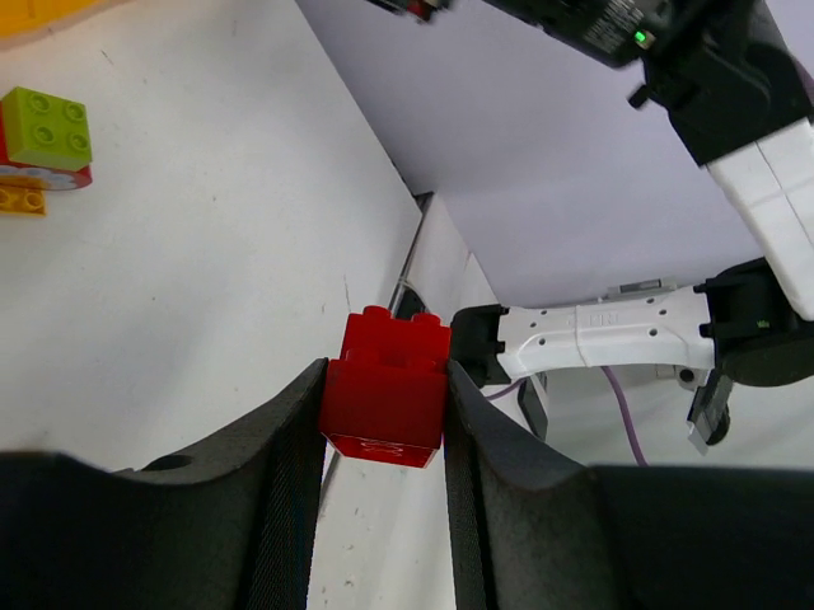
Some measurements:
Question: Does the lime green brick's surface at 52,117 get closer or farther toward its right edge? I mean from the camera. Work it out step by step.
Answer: Normal (right, down, forward): x=0.84, y=-0.08, z=-0.54
Result: Farther

